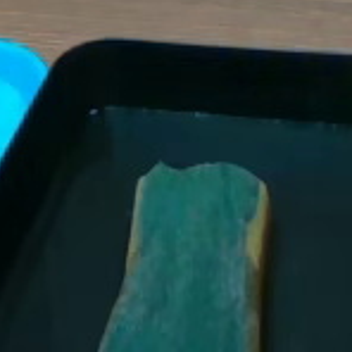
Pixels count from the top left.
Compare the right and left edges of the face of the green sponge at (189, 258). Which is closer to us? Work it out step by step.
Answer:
Normal (right, down, forward): x=-0.16, y=-0.68, z=-0.71
Result: The right edge.
